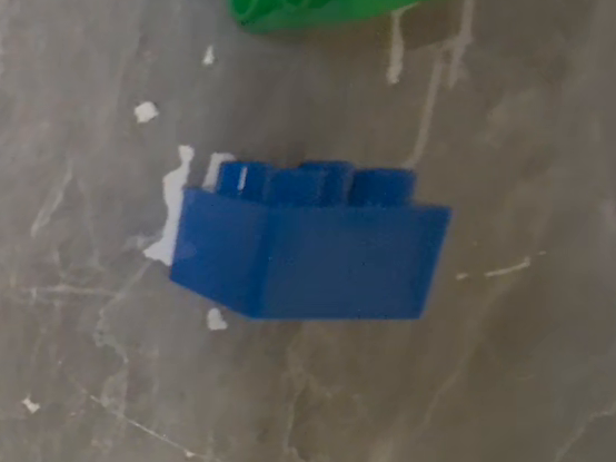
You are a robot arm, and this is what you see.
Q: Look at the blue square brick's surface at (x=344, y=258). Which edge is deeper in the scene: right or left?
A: right
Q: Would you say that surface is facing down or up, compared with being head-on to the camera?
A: down
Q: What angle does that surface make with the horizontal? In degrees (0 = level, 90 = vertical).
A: 3°
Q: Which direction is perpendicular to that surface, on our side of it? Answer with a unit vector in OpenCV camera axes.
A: [0.52, 0.21, -0.83]
